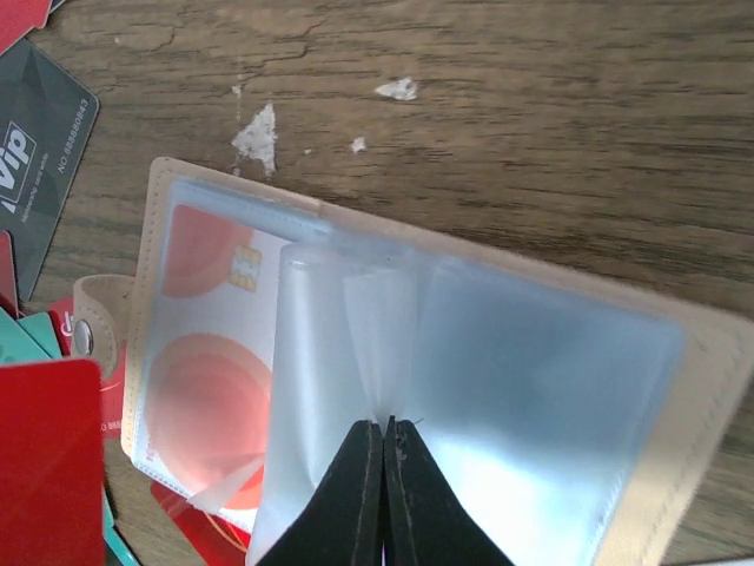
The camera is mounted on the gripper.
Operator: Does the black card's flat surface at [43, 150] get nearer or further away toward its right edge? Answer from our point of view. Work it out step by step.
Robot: Normal (right, down, forward): x=-0.35, y=0.14, z=-0.93
Result: Nearer.
